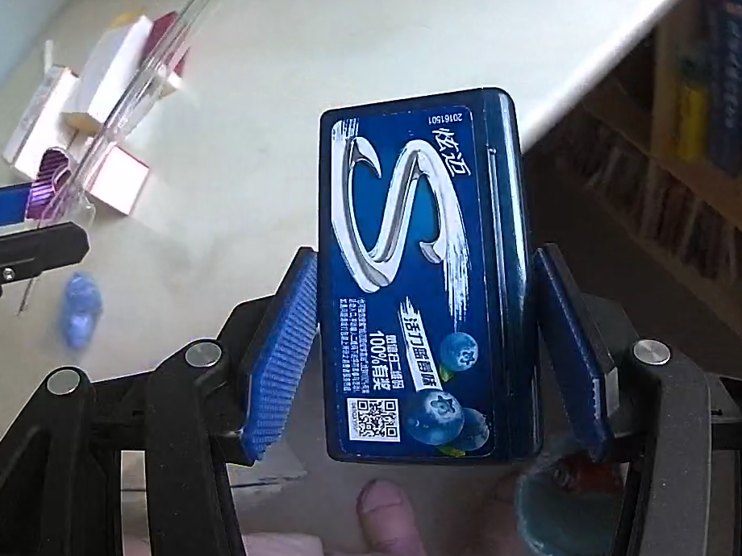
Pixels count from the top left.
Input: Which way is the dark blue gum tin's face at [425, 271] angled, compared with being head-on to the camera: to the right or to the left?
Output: To the left
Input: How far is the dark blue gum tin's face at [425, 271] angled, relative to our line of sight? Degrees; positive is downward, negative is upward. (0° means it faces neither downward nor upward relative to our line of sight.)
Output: -6
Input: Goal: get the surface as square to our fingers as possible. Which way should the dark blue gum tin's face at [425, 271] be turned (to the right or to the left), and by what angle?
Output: Turn it to the right by 12°
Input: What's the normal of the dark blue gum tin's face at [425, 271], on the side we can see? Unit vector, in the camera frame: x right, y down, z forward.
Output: [-0.27, -0.09, -0.96]
